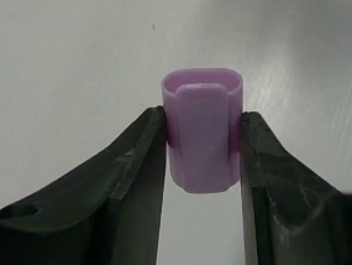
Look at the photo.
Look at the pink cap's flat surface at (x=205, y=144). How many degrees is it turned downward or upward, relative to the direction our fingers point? Up by 18°
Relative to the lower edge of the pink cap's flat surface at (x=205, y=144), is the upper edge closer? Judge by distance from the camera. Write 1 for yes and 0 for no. 1
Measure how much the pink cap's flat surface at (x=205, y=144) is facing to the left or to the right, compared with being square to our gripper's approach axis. Right by 1°
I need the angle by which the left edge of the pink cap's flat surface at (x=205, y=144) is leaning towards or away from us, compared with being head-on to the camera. Away by 1°
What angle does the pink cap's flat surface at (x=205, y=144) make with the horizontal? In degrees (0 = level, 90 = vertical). 48°
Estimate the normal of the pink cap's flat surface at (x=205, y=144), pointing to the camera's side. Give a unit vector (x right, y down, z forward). [-0.06, 0.64, -0.76]
